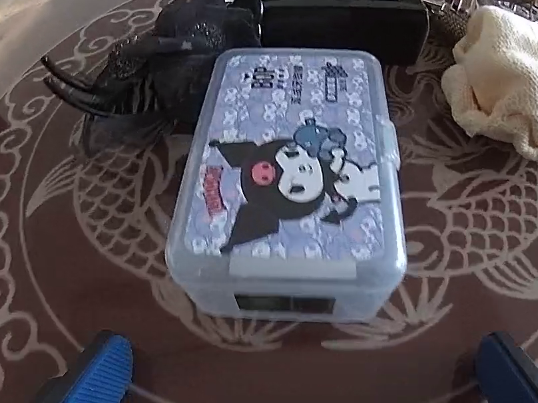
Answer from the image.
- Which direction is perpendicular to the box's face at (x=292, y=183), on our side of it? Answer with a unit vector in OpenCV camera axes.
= [-0.05, -0.53, -0.84]
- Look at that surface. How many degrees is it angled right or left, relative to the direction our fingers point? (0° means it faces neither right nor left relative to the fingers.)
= 0°.
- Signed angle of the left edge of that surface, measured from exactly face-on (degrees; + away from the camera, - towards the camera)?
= 0
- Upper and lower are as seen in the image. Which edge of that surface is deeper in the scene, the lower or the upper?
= The upper edge.
